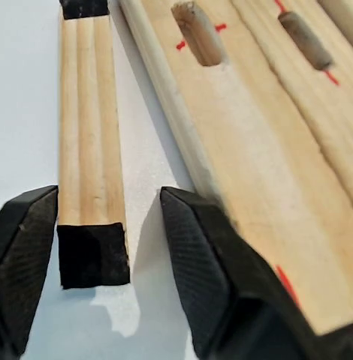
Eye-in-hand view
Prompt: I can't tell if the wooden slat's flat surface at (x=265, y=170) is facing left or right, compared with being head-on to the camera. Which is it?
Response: right

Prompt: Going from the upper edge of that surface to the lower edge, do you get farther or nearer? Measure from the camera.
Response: nearer

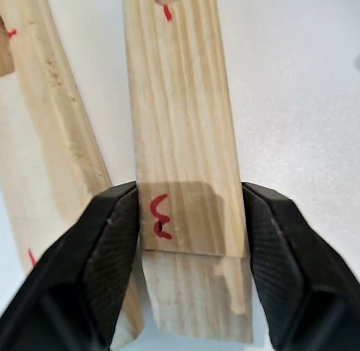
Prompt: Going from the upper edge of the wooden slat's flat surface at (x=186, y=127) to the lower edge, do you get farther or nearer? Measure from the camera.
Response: nearer

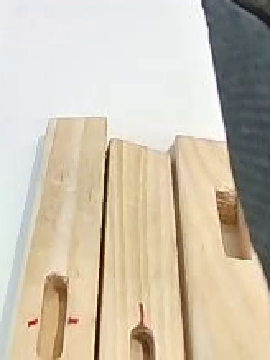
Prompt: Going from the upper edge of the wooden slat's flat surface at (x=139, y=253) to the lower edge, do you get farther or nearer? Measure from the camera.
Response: nearer

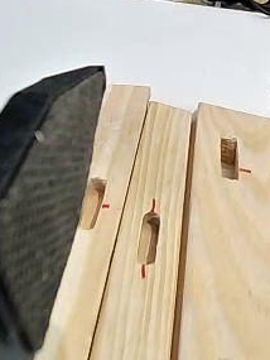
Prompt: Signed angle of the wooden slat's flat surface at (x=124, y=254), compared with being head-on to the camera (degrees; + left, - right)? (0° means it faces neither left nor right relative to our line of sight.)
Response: -3

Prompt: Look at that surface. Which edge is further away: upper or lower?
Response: the upper edge

